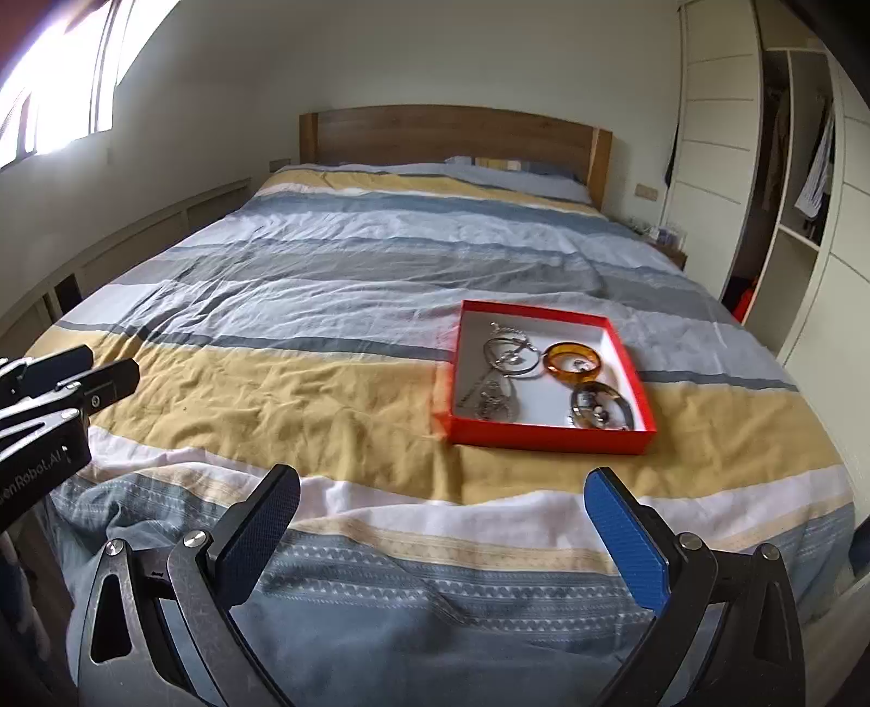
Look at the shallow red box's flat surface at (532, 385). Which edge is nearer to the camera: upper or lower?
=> Lower.
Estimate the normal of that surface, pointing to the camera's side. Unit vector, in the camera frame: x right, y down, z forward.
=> (0.02, -0.78, -0.63)
